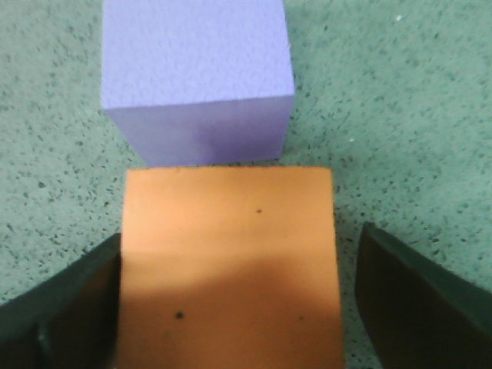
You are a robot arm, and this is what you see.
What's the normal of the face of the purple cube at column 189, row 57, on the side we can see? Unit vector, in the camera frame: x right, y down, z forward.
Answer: [-0.03, -0.25, -0.97]
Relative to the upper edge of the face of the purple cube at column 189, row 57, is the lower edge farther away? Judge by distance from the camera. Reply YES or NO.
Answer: NO
